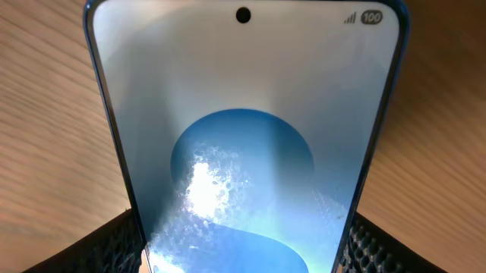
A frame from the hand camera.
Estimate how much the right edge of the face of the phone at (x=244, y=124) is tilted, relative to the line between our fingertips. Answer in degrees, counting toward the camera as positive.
3
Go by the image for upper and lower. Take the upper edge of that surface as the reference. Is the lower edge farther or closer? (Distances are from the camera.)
farther
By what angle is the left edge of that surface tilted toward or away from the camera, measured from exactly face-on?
3 degrees away from the camera
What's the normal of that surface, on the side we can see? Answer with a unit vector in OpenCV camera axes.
x=-0.06, y=0.41, z=-0.91
